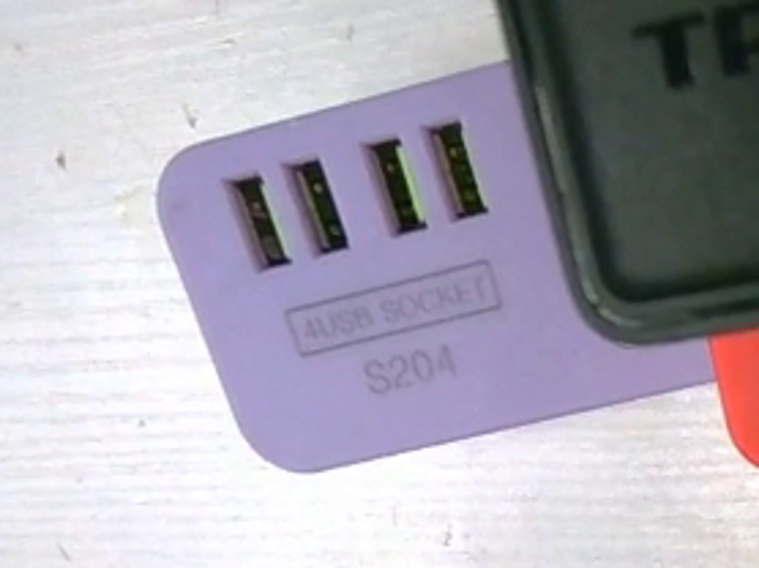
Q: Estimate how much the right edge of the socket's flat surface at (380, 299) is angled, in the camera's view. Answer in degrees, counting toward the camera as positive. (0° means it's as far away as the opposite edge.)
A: 33
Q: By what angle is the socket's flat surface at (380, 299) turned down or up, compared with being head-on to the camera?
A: 8 deg down
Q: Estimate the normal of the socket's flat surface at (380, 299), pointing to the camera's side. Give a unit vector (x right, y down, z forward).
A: x=-0.54, y=0.10, z=-0.83
